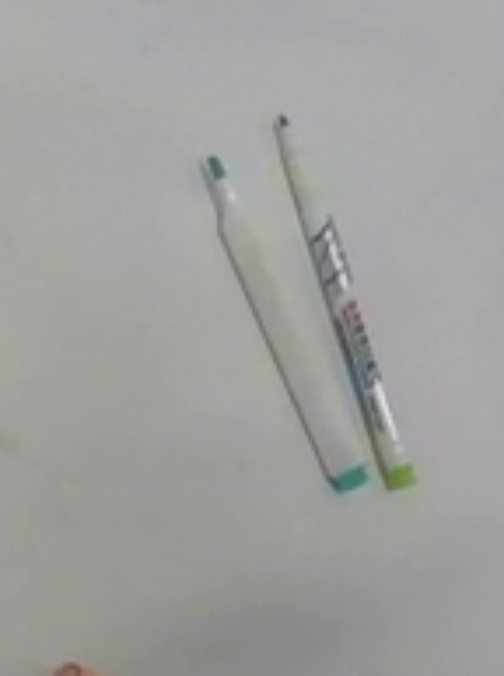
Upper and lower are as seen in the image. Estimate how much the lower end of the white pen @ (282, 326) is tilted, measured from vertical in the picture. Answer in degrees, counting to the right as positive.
25
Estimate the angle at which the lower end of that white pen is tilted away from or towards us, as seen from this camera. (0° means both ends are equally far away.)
away by 7°
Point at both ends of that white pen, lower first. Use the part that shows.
(358, 485) and (203, 159)
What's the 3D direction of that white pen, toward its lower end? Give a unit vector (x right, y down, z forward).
(0.43, 0.90, 0.11)
